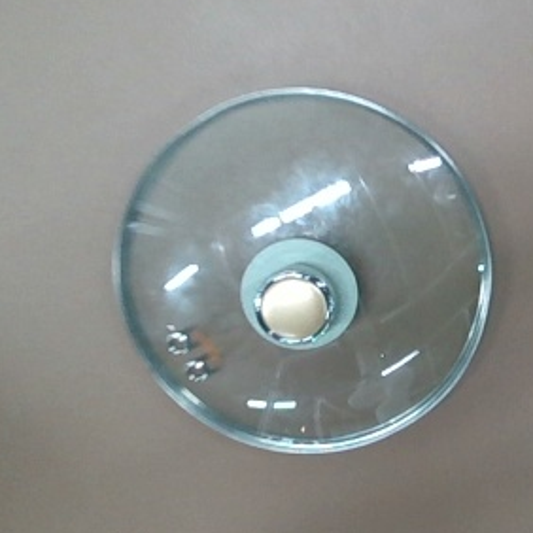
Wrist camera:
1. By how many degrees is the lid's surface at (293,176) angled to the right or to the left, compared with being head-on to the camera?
7° to the left
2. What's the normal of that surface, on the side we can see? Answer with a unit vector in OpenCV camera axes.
x=-0.15, y=0.24, z=-0.96
